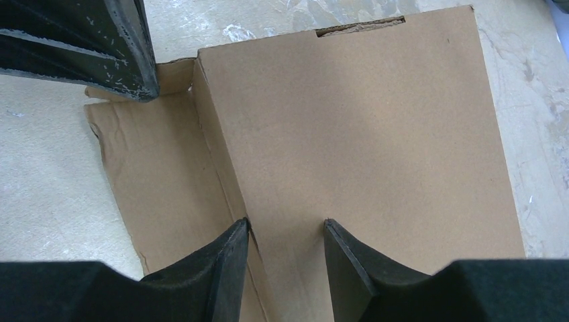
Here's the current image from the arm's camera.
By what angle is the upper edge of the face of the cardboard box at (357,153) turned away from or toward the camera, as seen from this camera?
2 degrees away.
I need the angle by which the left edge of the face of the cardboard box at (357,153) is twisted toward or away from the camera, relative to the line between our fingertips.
18 degrees toward.
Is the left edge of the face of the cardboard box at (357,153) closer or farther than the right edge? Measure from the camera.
Closer.
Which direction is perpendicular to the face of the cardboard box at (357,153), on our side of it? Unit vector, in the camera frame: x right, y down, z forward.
[0.30, -0.01, -0.95]
